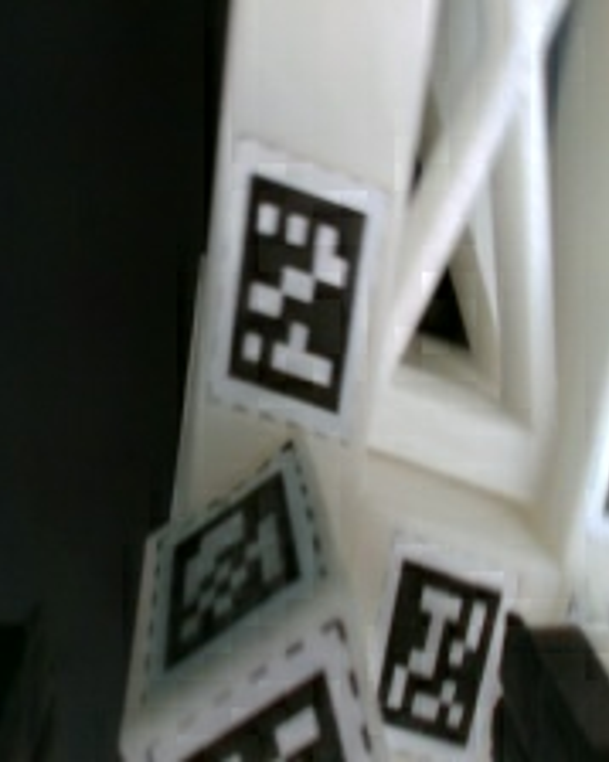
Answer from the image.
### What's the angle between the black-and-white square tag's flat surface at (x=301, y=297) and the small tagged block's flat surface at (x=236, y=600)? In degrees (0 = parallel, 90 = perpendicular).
89 degrees

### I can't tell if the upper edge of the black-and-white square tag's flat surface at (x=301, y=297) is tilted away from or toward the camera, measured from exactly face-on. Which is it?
toward

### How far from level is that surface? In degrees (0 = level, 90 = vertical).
2 degrees

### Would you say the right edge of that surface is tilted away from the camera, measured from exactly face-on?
yes

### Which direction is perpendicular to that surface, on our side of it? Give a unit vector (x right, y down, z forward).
(0.15, 0.31, -0.94)

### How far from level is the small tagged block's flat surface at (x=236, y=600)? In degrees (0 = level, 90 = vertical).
89 degrees

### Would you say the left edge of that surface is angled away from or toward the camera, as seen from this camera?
away

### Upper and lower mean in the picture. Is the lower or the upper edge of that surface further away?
upper

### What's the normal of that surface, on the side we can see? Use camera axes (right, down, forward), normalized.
(-0.35, -0.87, -0.36)

